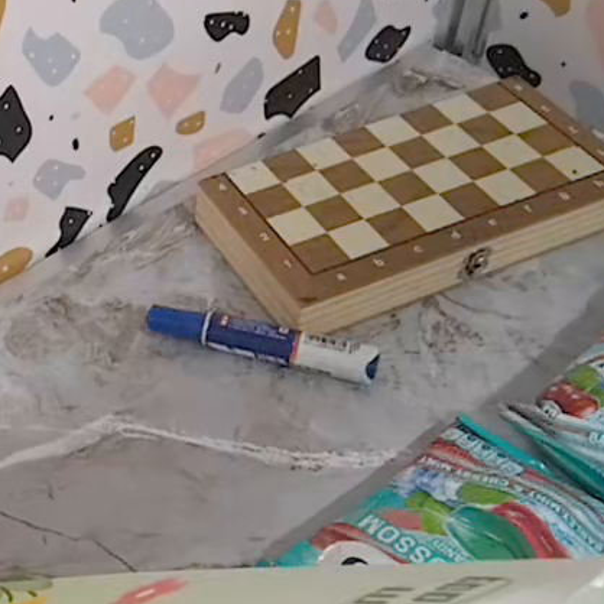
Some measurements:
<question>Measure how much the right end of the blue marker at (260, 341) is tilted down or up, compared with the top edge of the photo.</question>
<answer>Down by 13°.</answer>
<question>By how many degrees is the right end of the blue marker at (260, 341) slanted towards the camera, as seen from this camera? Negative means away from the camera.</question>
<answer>8</answer>
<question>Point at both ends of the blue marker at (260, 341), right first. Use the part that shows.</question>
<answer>(379, 368) and (147, 315)</answer>
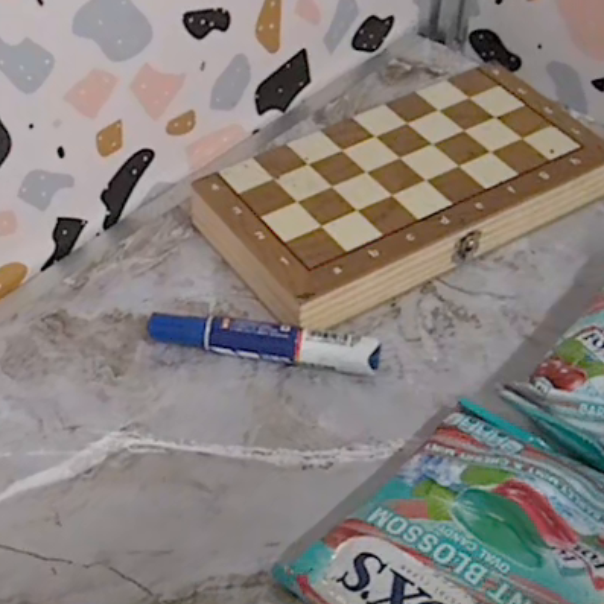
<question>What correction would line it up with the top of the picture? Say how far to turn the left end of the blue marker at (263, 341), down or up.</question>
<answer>Turn it down by 8°.</answer>
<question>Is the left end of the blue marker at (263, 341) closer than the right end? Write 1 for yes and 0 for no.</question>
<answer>0</answer>
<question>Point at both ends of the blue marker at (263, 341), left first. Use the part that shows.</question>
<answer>(147, 324) and (380, 359)</answer>
